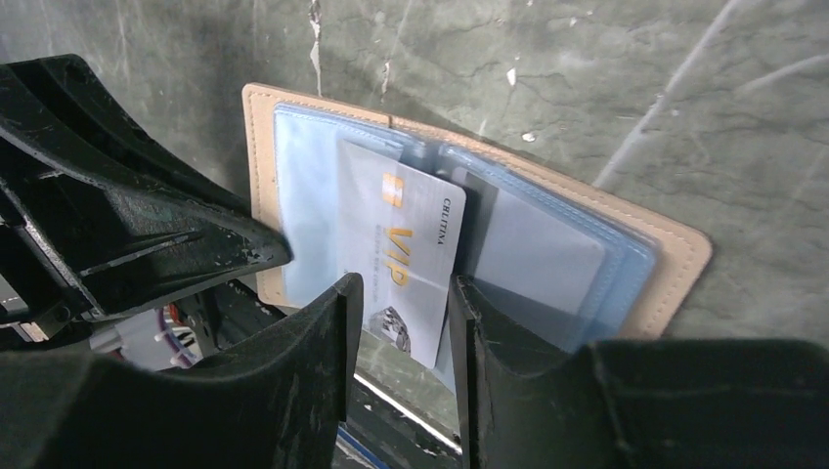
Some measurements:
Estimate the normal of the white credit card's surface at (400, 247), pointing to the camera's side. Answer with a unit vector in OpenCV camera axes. (-0.57, 0.40, -0.72)
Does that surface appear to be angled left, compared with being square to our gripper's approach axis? Yes.
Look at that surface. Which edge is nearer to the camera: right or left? The right edge.
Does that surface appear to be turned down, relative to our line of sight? Yes.
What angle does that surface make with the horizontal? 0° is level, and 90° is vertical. 4°.
